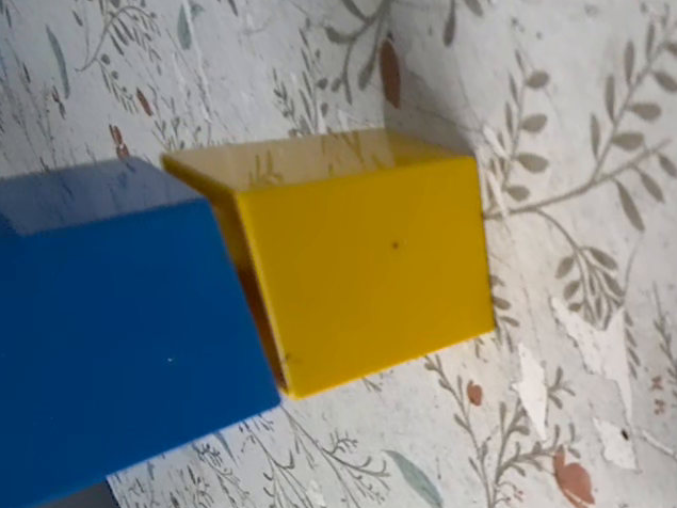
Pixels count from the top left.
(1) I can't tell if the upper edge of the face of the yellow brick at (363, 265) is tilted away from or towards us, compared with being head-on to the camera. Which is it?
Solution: towards
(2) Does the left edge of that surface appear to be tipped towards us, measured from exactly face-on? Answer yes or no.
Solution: yes
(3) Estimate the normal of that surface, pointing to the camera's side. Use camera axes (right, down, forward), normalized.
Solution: x=0.39, y=0.25, z=-0.89
